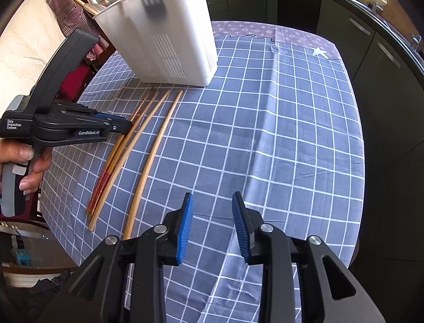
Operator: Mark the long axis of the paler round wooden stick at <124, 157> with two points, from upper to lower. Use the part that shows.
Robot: <170, 89> and <90, 230>
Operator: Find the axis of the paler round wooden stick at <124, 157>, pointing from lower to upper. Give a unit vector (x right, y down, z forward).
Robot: (0.46, -0.86, 0.21)
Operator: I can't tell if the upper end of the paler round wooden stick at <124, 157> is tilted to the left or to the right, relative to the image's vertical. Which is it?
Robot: To the right
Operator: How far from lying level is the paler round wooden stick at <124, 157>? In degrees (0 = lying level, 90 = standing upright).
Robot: 0 degrees
